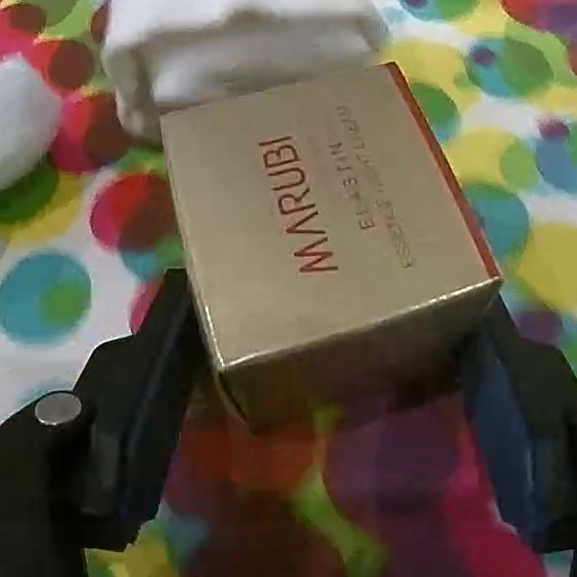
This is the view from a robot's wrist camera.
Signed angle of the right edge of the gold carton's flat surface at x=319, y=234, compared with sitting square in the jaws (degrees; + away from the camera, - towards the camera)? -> -1
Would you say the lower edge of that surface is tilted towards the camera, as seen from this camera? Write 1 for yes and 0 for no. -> 1
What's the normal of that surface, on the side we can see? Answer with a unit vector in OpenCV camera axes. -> (-0.07, -0.37, -0.93)
